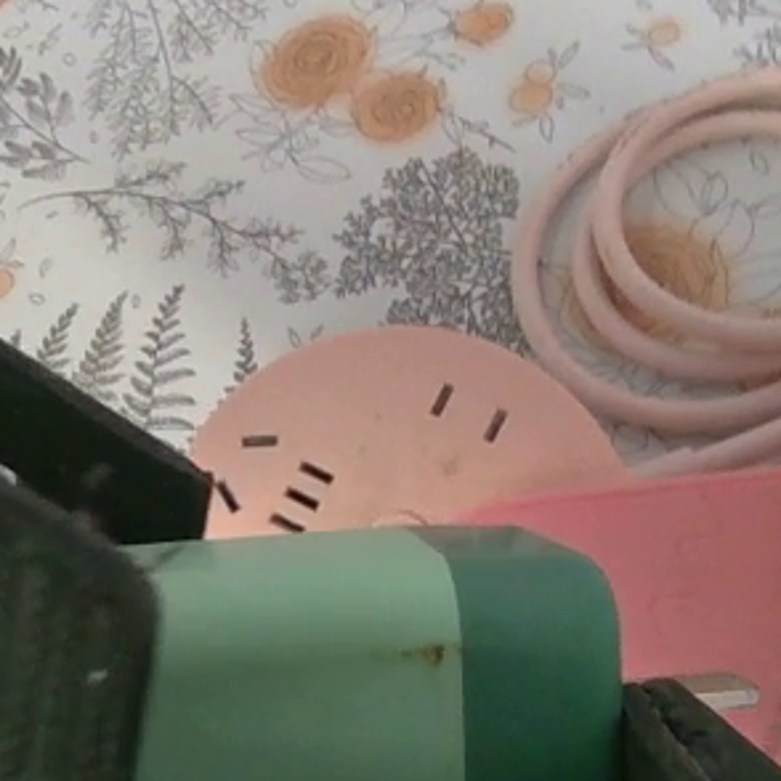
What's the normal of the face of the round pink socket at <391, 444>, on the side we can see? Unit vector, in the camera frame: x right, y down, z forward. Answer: [-0.07, -0.39, -0.92]
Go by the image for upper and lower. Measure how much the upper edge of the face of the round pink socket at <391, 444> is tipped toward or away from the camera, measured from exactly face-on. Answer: Away by 21°.
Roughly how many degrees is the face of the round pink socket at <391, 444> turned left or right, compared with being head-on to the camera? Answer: Left by 4°.
